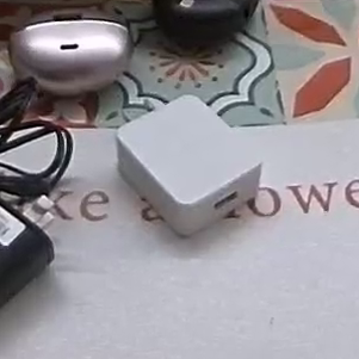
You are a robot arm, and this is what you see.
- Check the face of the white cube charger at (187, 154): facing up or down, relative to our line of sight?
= up
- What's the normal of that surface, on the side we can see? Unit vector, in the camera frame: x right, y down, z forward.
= [0.01, -0.62, -0.79]
